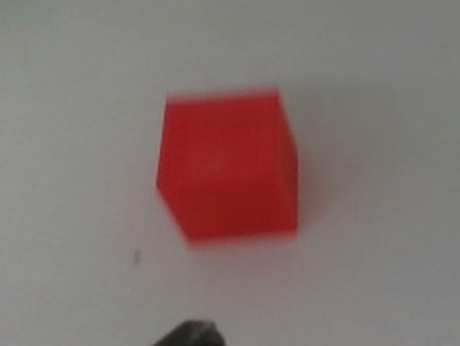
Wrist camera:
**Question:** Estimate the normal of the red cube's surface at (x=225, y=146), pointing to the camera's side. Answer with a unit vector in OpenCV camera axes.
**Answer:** [-0.22, -0.59, -0.78]

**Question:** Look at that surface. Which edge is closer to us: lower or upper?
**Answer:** the lower edge

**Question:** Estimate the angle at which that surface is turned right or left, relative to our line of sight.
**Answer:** left by 16°

